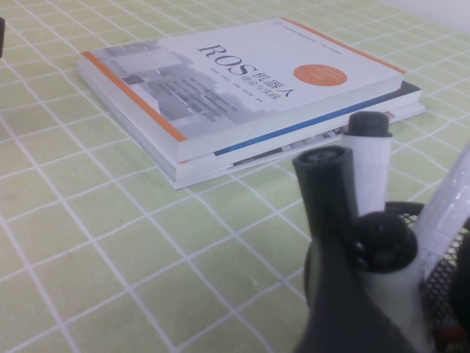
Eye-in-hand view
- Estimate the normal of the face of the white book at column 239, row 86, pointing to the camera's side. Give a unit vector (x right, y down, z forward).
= x=0.08, y=-0.79, z=-0.61
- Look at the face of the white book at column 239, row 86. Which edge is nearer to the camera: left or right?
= left
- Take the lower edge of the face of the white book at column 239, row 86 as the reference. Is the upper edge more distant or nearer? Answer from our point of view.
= more distant
